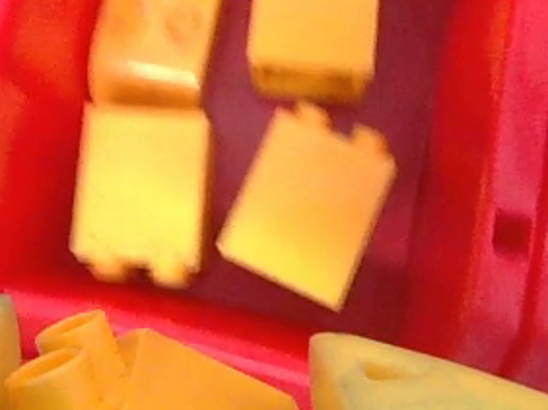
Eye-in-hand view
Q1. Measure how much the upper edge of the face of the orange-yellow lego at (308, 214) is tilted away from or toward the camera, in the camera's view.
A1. 3° away

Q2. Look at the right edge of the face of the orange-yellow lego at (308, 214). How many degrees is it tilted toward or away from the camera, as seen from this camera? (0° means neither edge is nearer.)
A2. 0°

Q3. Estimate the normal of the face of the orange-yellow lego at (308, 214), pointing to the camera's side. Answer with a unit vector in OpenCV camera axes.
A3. (-0.05, -0.06, -1.00)

